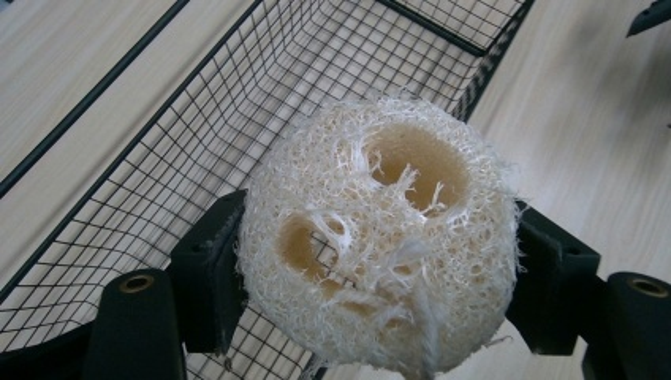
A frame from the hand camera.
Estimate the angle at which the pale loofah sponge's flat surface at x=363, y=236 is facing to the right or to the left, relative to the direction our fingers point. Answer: 5 degrees left.
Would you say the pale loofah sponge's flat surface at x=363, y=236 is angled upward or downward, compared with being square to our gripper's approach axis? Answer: Up.
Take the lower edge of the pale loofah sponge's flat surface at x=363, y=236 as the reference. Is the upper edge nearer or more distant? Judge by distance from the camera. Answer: More distant.
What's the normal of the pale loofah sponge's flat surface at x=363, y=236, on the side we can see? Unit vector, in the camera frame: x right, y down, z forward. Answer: [-0.06, -0.32, -0.95]
